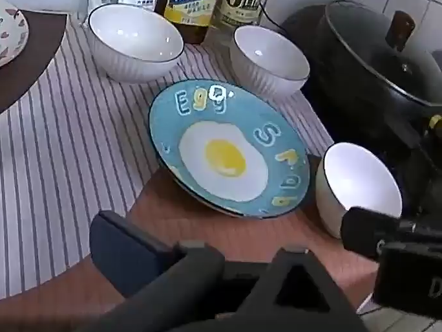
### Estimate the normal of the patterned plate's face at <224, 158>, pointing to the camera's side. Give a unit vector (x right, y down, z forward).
[0.36, -0.67, -0.65]

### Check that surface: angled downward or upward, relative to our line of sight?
Upward.

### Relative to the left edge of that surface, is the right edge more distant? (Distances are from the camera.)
Yes.

